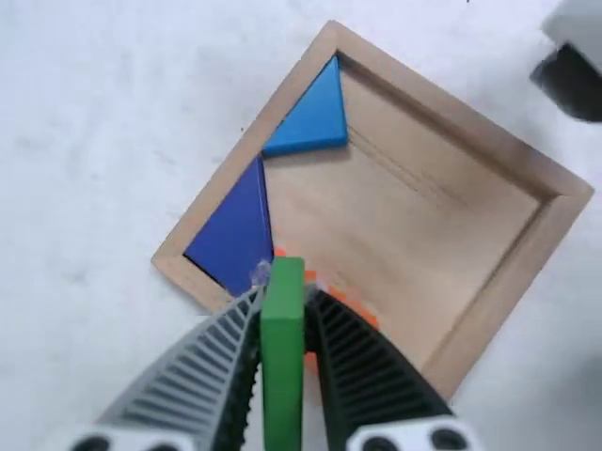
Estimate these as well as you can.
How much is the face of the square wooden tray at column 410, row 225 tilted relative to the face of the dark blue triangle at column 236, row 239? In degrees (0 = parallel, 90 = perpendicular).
3 degrees.
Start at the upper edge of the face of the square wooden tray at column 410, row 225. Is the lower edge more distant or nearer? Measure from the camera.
Nearer.
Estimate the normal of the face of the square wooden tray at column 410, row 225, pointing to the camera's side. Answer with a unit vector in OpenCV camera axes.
[-0.12, -0.15, -0.98]
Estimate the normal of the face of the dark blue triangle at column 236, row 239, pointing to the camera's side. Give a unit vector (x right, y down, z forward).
[-0.07, -0.12, -0.99]
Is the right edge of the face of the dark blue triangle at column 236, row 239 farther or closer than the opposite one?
Closer.
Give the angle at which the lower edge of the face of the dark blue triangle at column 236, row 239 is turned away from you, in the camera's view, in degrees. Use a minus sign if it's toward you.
-5
